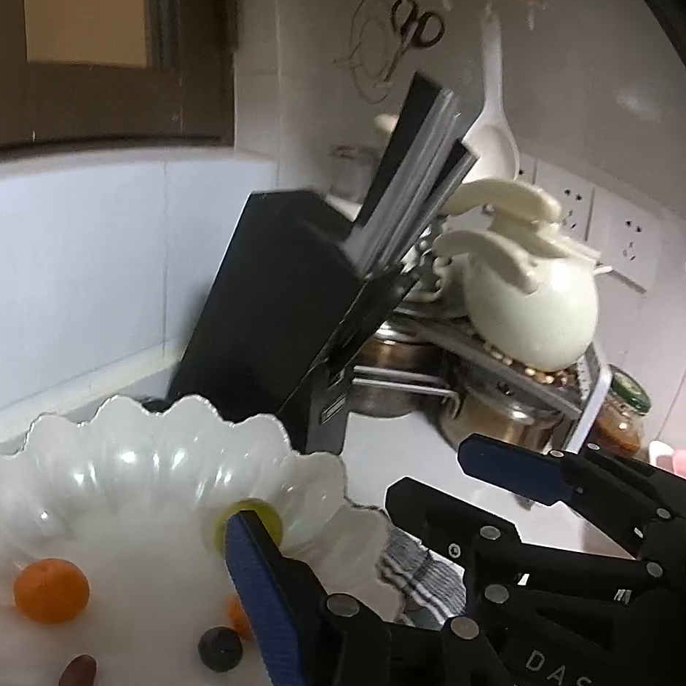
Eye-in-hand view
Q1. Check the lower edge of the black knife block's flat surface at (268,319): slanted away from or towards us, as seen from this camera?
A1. away

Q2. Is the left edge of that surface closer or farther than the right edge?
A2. farther

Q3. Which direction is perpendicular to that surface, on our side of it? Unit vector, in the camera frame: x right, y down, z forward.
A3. [-0.45, 0.26, -0.85]

